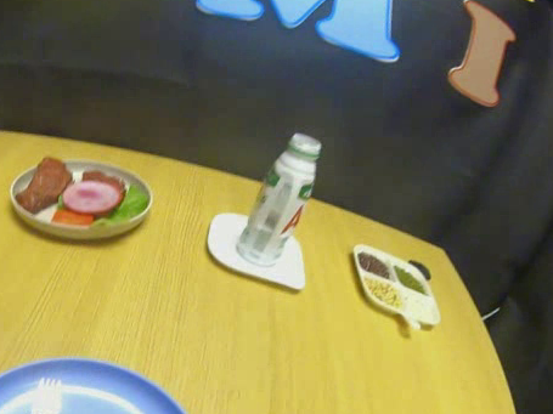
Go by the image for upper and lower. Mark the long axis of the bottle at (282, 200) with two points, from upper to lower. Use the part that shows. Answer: (309, 137) and (251, 262)
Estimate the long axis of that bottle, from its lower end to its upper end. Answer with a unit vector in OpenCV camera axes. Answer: (0.37, -0.86, -0.35)
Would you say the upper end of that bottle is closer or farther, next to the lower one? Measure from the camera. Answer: Closer.
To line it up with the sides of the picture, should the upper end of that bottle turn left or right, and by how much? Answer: Turn it left by 25 deg.
